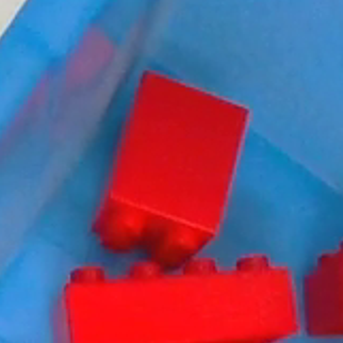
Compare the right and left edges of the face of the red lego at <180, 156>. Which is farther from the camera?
The right edge.

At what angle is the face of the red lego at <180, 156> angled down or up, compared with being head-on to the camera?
25 deg up.

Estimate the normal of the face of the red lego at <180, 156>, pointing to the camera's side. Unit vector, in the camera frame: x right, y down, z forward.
x=0.25, y=-0.40, z=-0.88

